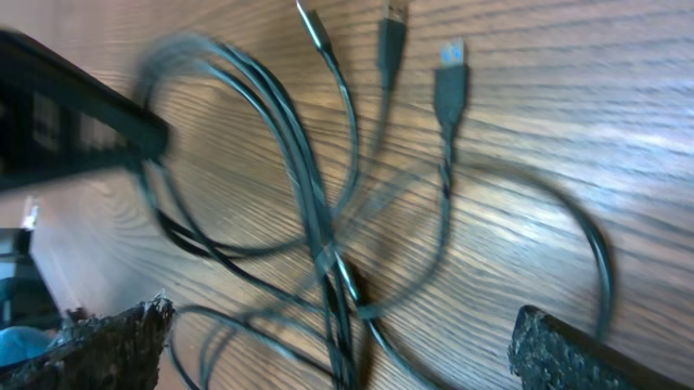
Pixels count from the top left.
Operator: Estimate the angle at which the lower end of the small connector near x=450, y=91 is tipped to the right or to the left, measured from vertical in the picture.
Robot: 4 deg to the left.
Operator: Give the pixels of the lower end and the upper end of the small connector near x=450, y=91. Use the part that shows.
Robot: x=447, y=140 and x=454, y=39
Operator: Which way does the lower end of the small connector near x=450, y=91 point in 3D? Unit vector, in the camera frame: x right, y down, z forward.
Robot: (-0.08, 1.00, -0.03)
